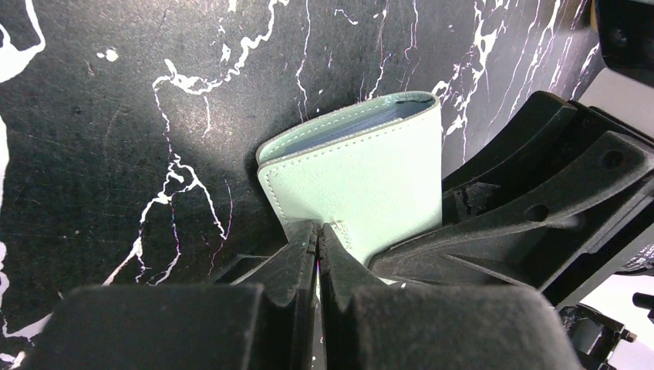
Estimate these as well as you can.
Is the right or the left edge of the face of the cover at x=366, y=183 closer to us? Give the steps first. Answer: Normal (right, down, forward): x=0.26, y=0.58, z=-0.77
Result: The left edge.
